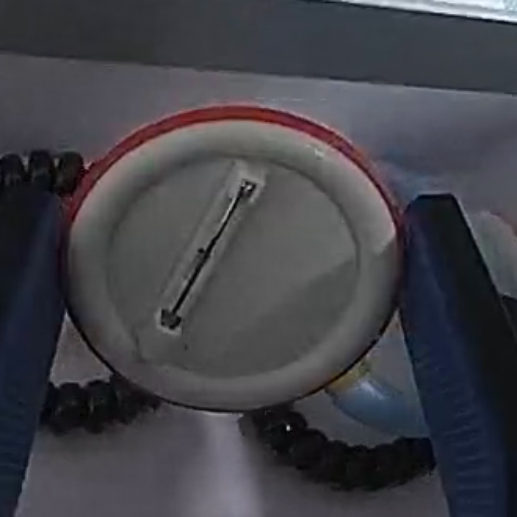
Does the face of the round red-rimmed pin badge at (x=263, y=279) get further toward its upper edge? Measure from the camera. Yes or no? No
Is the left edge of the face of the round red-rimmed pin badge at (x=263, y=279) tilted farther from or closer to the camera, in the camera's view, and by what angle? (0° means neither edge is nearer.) Closer to the camera by 4 degrees
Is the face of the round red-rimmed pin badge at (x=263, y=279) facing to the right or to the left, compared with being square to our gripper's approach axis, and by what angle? To the right by 1 degree
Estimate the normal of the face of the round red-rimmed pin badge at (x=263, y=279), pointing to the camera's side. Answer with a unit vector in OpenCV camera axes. [0.06, 0.36, -0.93]
